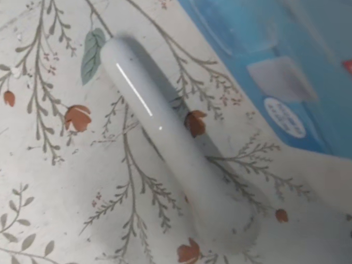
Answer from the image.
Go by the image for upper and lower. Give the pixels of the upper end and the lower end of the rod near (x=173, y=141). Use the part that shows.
(x=108, y=41) and (x=244, y=250)
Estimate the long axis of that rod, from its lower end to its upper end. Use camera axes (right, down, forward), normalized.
(-0.56, -0.83, -0.05)
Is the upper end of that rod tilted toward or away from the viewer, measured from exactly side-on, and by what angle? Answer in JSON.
{"direction": "toward", "degrees": 4}
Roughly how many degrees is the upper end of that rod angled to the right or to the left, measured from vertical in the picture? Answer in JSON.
{"direction": "left", "degrees": 33}
